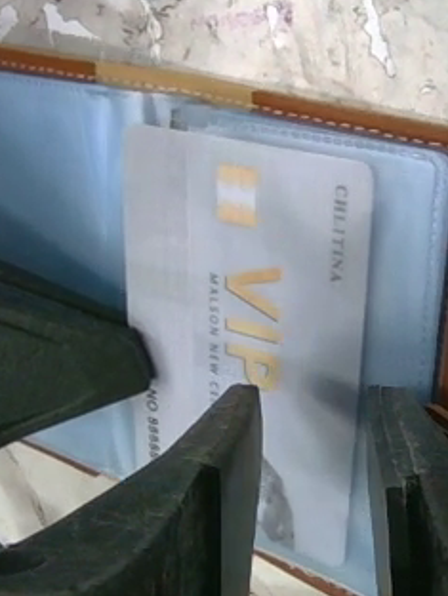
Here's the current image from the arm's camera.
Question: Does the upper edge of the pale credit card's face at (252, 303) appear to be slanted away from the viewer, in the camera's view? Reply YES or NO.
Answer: NO

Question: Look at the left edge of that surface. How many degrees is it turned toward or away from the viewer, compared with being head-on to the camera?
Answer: away from the viewer by 38 degrees

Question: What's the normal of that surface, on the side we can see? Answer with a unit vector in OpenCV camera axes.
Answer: x=-0.63, y=0.26, z=-0.74

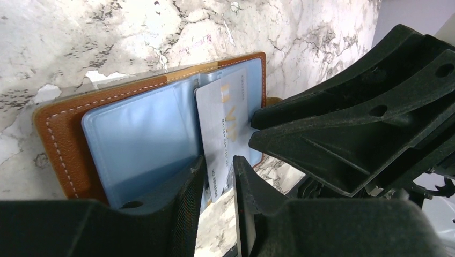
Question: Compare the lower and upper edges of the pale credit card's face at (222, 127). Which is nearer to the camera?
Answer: the upper edge

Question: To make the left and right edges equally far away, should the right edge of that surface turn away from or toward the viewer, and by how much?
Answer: turn it toward the viewer by 54 degrees

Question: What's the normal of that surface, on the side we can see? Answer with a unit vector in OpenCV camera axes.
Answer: x=0.81, y=0.18, z=-0.55

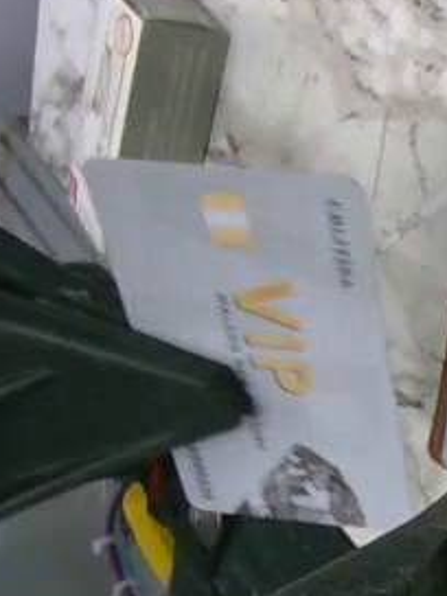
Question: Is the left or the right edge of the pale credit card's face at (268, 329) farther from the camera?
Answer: the left edge

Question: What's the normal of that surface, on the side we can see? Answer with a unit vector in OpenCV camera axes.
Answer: x=-0.48, y=0.48, z=-0.73

